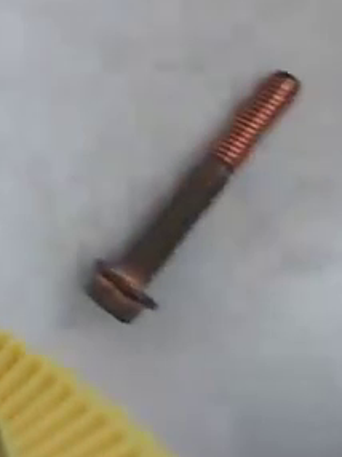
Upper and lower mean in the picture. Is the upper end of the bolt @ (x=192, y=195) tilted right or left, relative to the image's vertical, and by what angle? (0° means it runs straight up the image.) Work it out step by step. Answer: Ends: upper (x=289, y=73); lower (x=102, y=308)
Result: 39° right
